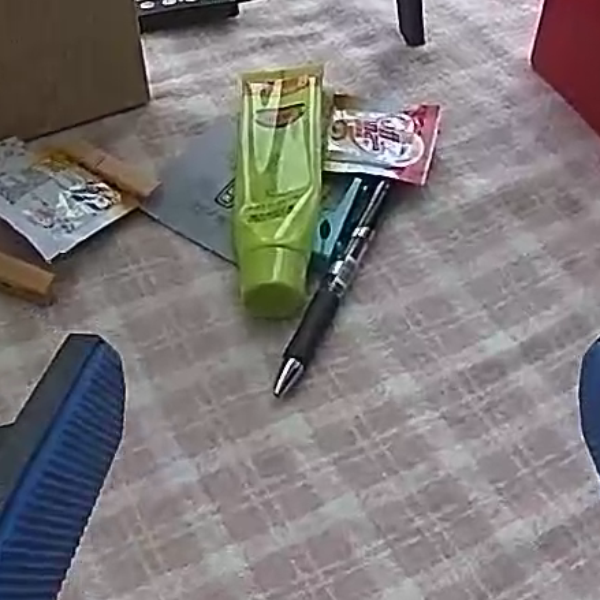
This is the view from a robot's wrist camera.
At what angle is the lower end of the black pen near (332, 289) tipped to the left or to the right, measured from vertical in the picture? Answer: 27° left
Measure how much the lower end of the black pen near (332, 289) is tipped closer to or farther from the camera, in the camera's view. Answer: 36° closer
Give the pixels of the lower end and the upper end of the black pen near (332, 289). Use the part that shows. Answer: (276, 396) and (388, 180)
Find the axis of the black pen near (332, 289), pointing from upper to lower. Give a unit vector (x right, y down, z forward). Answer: x=-0.40, y=0.74, z=-0.55
